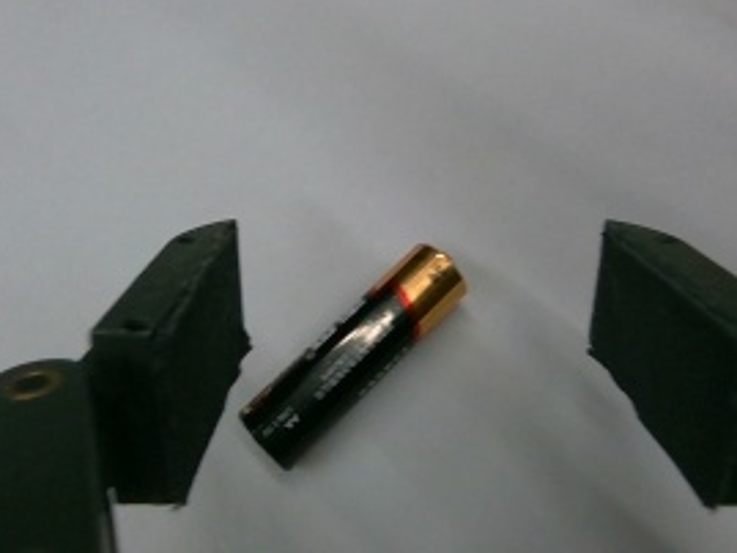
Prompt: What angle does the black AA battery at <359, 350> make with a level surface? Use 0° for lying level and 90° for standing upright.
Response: 2°.

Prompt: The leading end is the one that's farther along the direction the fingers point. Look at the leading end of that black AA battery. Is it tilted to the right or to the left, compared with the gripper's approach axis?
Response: Right.

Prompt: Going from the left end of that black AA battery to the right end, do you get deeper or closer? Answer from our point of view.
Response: Deeper.

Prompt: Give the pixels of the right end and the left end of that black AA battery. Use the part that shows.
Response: <450, 258> and <261, 446>

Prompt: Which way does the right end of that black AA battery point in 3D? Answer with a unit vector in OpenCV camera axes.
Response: [0.70, -0.66, 0.27]

